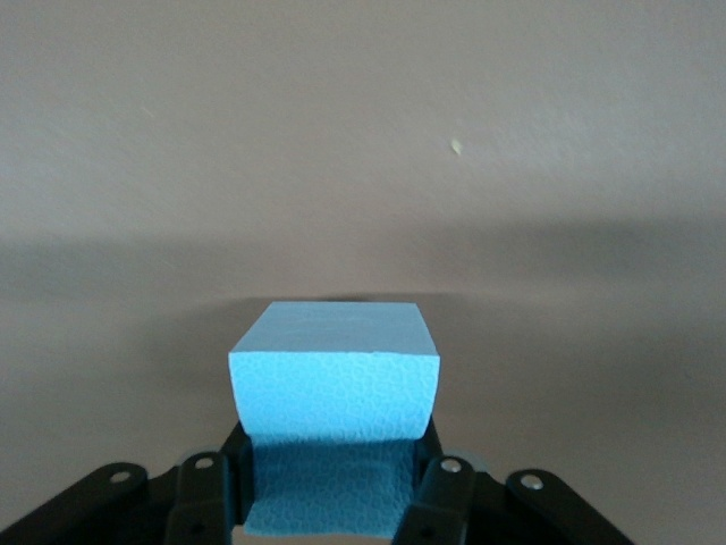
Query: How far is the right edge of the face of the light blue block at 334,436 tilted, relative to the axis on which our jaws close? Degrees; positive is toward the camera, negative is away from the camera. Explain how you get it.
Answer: Normal (right, down, forward): x=0.01, y=0.18, z=-0.98
Line between the fingertips: x=1.00, y=-0.02, z=-0.01
Result: -1
